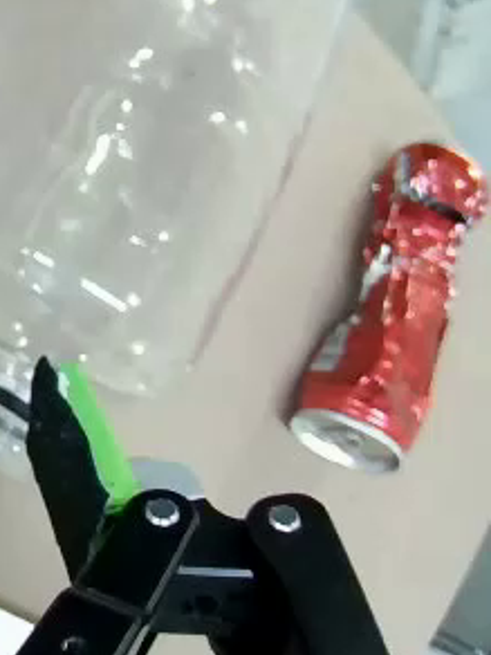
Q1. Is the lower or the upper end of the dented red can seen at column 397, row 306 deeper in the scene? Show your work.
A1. Ends: lower column 344, row 466; upper column 434, row 141
Axis, upper to lower (right, down, forward): x=-0.34, y=0.89, z=-0.31
Result: Upper.

